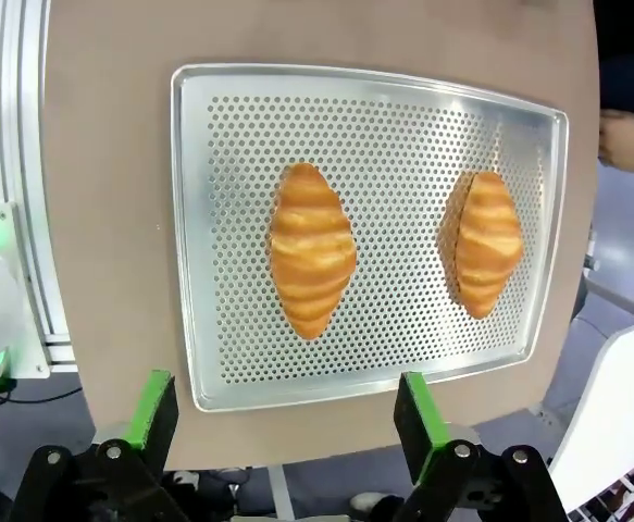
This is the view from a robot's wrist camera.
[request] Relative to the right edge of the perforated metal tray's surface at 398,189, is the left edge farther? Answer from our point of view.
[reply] no
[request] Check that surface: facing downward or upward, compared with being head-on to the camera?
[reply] down
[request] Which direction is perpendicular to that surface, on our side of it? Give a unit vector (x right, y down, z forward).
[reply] x=0.25, y=0.29, z=-0.92
